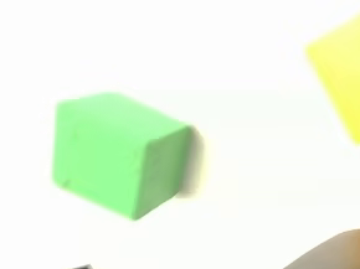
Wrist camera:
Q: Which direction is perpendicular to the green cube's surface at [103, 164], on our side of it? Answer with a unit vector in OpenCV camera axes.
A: (-0.46, 0.22, -0.86)
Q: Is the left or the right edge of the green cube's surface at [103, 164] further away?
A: Left.
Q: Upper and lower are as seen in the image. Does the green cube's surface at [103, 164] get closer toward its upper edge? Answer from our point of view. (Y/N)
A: Y
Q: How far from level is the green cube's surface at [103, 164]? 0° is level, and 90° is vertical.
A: 2 degrees.
